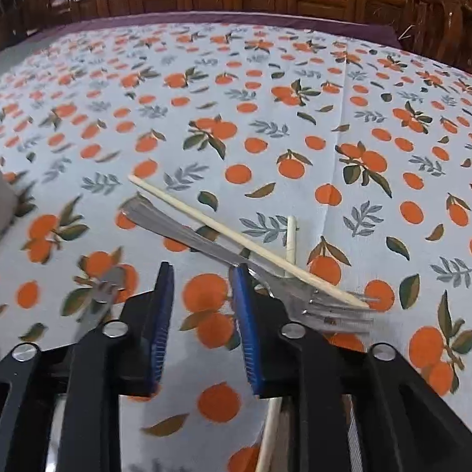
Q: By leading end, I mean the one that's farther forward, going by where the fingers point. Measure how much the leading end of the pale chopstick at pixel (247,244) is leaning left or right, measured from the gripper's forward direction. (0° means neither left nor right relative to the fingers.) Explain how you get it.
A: Ends: left (128,175); right (366,309)
Axis, right to left (right, down, forward): x=-0.81, y=-0.46, z=0.36
Fingers: x=-0.10, y=-0.37, z=0.92
Result: Left by 52°.
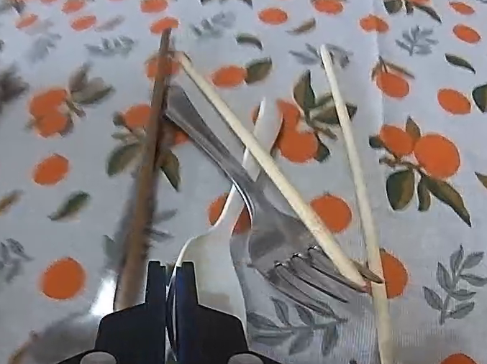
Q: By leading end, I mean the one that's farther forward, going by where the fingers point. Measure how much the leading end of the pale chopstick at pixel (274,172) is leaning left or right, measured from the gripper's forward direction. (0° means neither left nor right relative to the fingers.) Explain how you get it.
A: Ends: upper (177,54); lower (365,294)
Axis, lower to upper (right, down, forward): x=-0.48, y=-0.67, z=0.56
Fingers: x=-0.16, y=-0.29, z=0.94
Result: Left by 25°.
